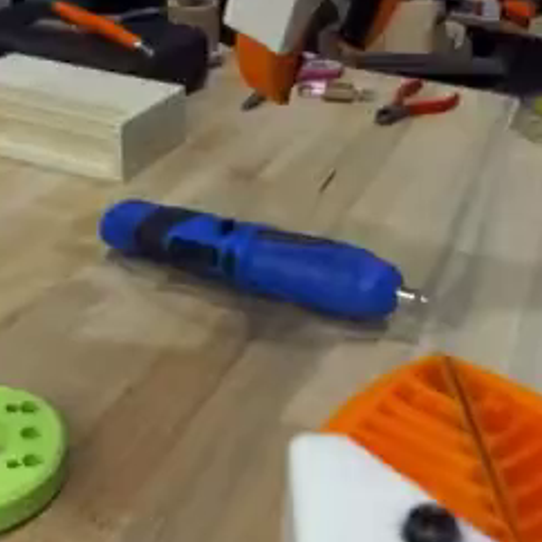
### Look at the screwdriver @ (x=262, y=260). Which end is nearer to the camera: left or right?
The right end

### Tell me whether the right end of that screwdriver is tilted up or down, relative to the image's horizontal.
Down

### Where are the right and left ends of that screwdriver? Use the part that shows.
(x=423, y=305) and (x=102, y=216)

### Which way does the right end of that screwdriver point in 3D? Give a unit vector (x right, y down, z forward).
[0.90, 0.25, -0.35]

